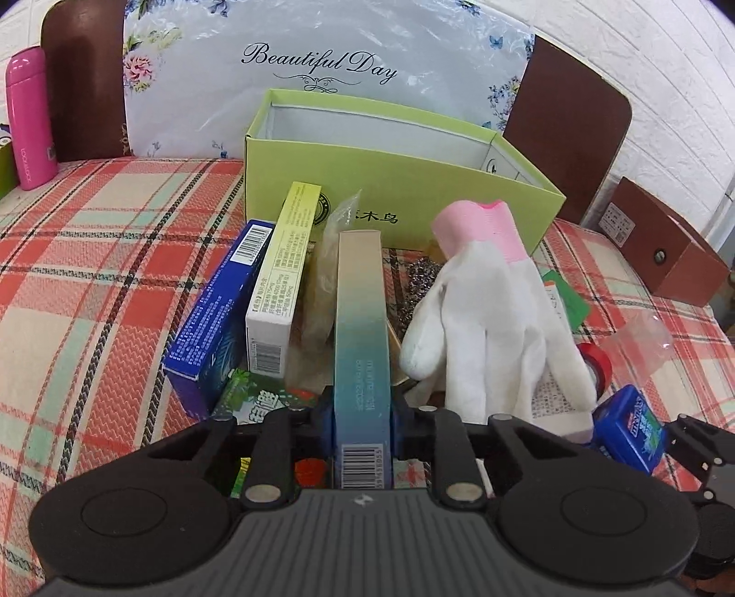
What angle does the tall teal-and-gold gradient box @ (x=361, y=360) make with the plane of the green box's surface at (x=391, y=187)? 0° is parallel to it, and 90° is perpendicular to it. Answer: 84 degrees
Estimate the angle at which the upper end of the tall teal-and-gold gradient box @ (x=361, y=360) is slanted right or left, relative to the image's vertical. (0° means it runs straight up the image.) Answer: 1 degree left
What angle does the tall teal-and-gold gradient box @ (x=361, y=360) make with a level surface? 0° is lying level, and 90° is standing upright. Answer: 8 degrees
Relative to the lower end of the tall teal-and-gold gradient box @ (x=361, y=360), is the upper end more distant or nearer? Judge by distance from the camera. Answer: More distant
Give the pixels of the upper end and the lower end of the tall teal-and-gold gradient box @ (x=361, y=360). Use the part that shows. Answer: (x=360, y=230) and (x=363, y=488)
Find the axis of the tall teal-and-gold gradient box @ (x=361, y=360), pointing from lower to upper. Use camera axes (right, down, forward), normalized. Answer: (-0.02, -0.81, 0.58)
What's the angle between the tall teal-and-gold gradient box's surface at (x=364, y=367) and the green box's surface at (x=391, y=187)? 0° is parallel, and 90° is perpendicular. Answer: 86 degrees
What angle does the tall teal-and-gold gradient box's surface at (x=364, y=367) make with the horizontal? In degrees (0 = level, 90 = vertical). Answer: 15 degrees
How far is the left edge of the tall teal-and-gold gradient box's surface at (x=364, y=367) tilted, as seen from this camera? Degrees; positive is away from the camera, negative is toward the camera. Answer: 0
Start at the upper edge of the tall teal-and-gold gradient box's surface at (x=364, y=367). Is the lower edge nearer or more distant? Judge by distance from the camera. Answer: Nearer
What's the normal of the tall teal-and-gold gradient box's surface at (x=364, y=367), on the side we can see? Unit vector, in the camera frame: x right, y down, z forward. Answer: (0.00, -0.58, -0.82)
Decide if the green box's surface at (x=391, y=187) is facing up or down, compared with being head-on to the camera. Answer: Down
